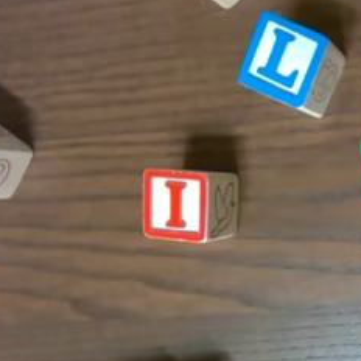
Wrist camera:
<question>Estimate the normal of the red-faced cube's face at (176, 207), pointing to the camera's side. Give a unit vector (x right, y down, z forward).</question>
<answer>(-0.50, 0.01, -0.86)</answer>
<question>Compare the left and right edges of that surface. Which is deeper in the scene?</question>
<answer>left</answer>
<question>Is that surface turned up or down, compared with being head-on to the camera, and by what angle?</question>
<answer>down by 4 degrees</answer>
